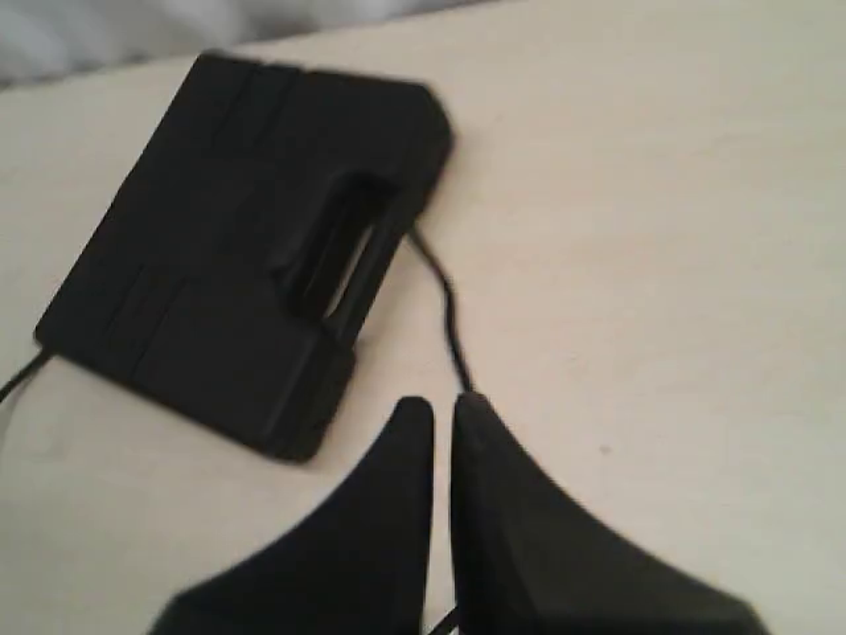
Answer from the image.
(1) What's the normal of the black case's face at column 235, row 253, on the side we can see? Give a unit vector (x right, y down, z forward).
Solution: (-0.27, -0.40, -0.88)
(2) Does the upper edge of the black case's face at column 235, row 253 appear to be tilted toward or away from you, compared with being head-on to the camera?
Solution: Away
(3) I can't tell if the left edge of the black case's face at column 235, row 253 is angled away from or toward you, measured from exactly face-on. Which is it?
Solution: Away
